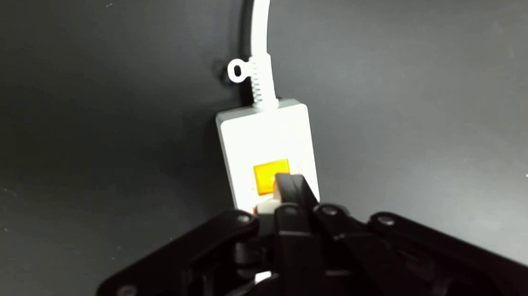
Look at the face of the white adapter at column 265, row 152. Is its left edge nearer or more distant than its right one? nearer
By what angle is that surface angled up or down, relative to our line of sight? 11 degrees down
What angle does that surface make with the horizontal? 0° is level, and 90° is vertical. 4 degrees
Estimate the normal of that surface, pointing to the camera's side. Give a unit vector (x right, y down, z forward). [0.18, 0.18, -0.97]
